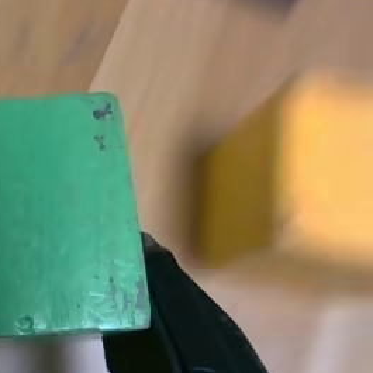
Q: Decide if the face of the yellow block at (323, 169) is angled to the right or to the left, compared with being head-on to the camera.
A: To the right.
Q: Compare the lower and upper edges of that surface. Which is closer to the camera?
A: The lower edge.
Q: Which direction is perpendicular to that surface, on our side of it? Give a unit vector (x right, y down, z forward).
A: (0.39, -0.34, -0.85)
